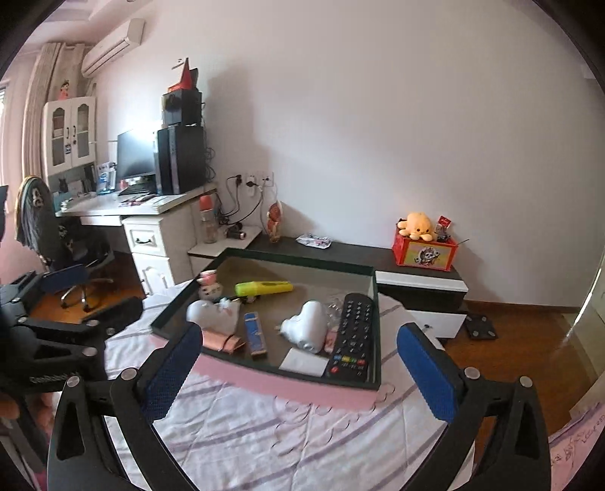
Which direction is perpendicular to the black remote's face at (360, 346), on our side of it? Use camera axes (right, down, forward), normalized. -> (0.00, -0.88, -0.47)
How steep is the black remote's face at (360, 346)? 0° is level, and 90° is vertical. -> 2°
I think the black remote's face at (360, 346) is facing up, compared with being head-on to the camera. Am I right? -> Yep
